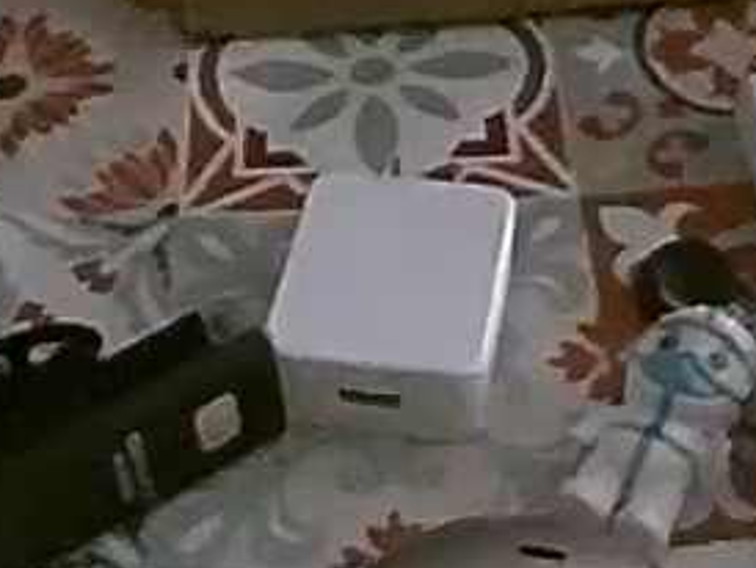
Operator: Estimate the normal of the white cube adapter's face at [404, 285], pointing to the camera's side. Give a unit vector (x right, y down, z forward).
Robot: (-0.02, -0.68, -0.73)
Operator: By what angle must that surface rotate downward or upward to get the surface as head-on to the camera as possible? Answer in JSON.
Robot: {"turn": "down", "degrees": 43}
